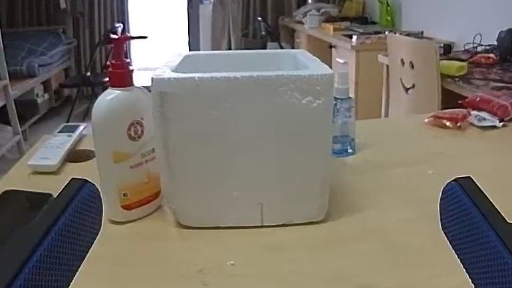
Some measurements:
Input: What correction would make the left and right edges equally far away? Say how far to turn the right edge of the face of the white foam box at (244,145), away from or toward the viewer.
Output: turn it toward the viewer by 8°
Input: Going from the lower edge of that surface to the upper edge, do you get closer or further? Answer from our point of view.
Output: closer
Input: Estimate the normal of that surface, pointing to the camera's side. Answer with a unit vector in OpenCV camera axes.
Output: [0.16, 0.34, -0.93]
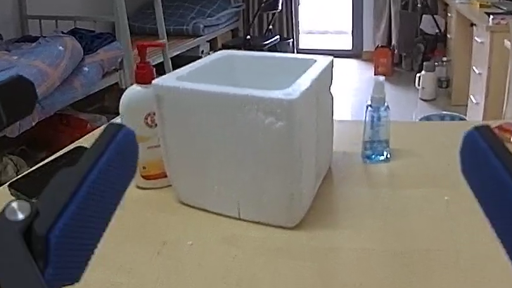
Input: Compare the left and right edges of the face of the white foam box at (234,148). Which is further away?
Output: left
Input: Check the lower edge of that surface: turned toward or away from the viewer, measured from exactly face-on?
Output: away
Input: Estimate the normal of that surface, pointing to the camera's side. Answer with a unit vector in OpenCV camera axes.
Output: [-0.31, 0.43, -0.85]
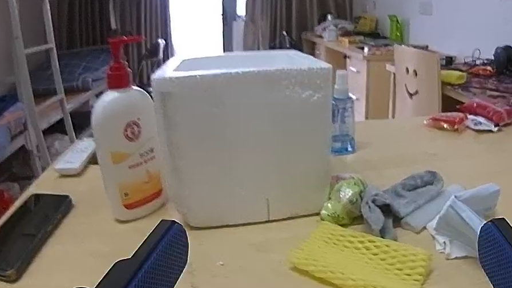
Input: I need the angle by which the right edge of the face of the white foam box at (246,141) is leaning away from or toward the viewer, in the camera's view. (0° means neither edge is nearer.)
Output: away by 6°
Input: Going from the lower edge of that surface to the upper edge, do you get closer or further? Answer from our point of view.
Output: closer
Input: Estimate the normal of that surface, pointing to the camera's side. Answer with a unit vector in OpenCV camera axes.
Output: [0.12, 0.35, -0.93]
